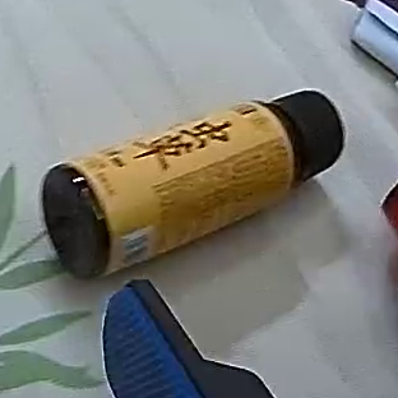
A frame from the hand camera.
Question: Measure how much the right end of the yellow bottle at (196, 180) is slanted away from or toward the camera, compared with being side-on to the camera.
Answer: 35 degrees away

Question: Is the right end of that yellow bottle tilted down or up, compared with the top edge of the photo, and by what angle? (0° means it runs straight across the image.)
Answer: 22 degrees up

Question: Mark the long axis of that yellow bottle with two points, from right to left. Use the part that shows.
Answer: (340, 118) and (48, 236)

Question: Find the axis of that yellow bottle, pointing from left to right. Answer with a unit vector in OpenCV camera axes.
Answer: x=0.78, y=-0.31, z=0.54

